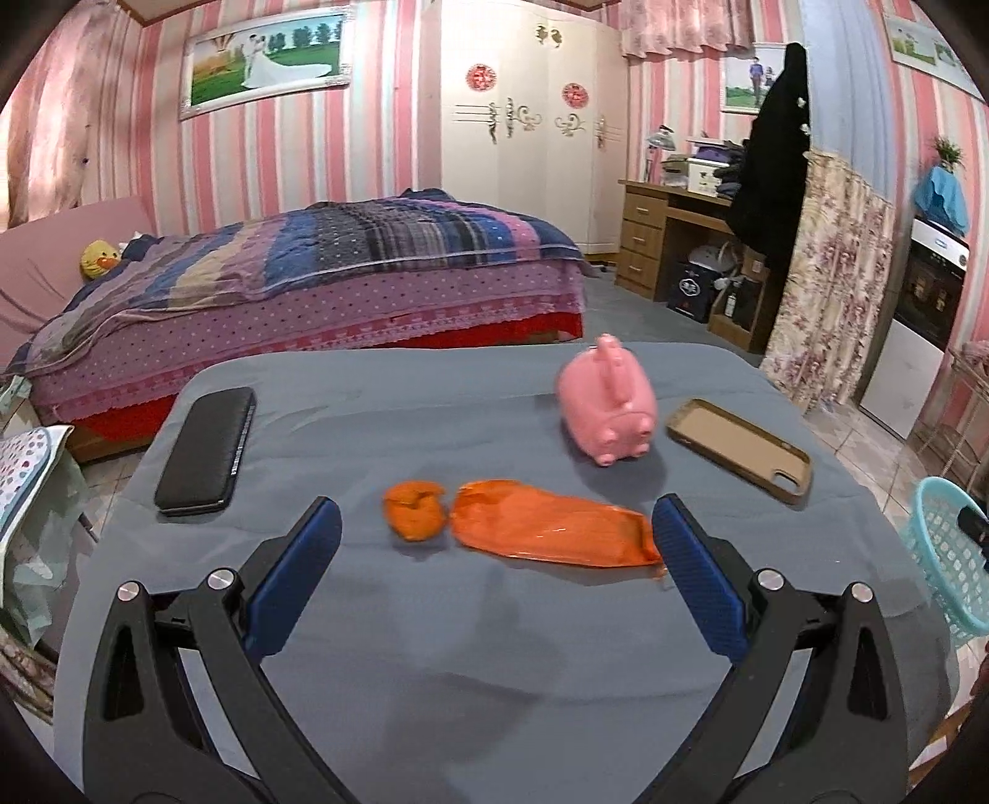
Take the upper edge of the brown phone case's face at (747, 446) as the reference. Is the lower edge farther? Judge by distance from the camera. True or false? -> False.
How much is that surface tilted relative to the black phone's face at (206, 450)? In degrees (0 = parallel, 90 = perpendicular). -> 4°.
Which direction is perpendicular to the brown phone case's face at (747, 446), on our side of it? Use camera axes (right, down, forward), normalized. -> x=-0.03, y=-0.81, z=-0.58
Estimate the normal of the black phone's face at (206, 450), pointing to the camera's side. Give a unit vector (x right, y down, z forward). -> x=0.04, y=-0.79, z=-0.61
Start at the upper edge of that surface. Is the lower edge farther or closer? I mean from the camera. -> Closer.
